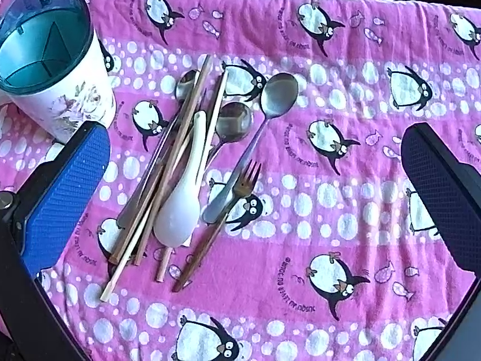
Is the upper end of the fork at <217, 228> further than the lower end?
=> Yes.
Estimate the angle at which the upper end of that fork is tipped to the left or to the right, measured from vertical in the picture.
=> Right by 33 degrees.
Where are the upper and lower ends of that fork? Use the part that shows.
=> <258, 162> and <173, 291>
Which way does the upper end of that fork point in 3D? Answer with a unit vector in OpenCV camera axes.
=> [0.49, -0.80, 0.33]
